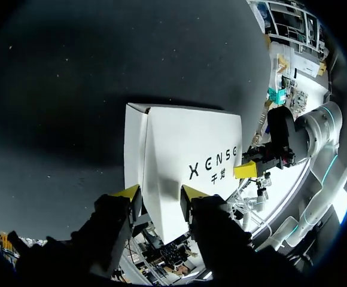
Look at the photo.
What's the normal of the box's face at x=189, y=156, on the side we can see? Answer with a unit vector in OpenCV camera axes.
[0.64, 0.13, -0.76]

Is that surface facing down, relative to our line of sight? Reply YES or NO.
YES

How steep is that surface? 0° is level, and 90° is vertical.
19°

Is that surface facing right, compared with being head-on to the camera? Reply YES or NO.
YES

